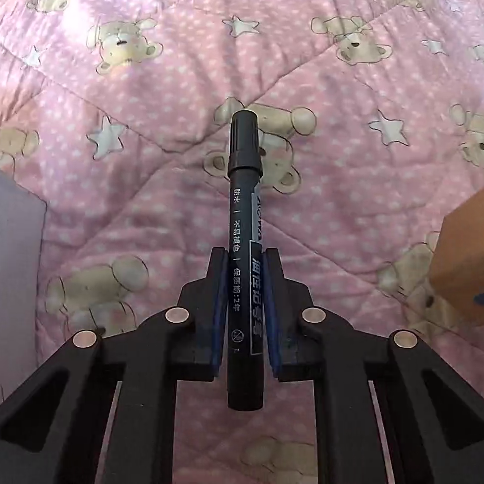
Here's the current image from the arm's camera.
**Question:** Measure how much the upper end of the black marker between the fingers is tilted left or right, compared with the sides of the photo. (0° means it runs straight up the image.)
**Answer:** 0°

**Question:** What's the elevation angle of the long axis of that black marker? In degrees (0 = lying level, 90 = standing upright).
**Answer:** 0°

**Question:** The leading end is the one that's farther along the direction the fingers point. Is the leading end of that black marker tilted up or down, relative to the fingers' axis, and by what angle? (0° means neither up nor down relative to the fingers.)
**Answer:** up by 51°

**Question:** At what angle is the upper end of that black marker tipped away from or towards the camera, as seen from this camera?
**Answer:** away by 10°

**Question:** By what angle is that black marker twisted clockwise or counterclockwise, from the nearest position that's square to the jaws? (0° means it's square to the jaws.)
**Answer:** 0°

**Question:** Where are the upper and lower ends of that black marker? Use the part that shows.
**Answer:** (245, 110) and (245, 410)

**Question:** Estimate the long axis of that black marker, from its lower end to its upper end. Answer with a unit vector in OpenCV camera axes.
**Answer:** [0.00, -0.98, 0.20]

